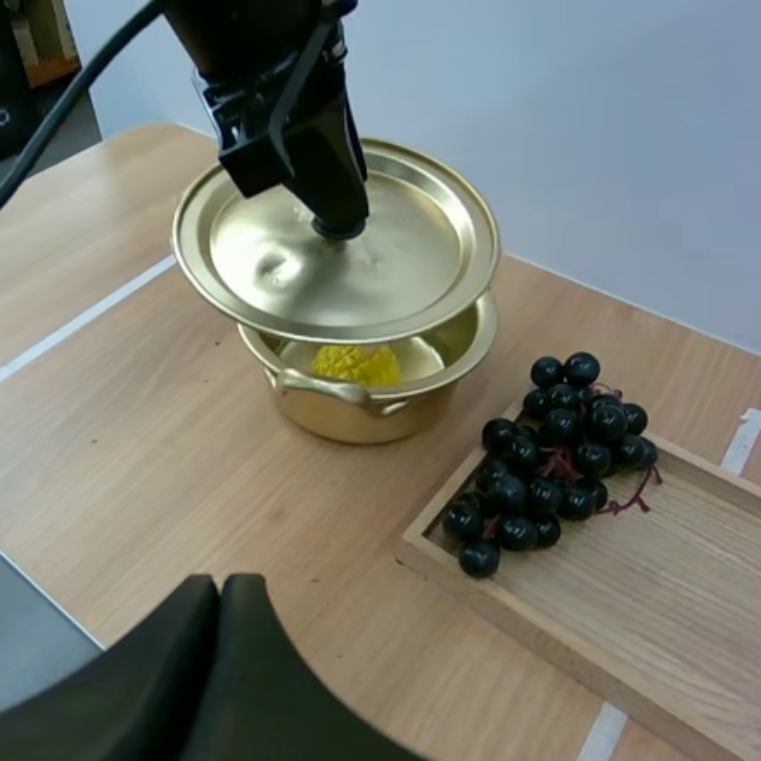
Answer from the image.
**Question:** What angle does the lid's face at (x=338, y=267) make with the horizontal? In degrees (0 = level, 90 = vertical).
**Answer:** 10°

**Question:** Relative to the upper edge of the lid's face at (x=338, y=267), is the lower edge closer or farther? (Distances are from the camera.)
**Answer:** Closer

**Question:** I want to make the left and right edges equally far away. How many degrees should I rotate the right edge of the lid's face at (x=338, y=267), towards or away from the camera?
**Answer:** Turn it towards the camera by 9°

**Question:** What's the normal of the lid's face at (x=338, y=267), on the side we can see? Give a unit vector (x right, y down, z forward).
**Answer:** x=0.17, y=-0.59, z=-0.79

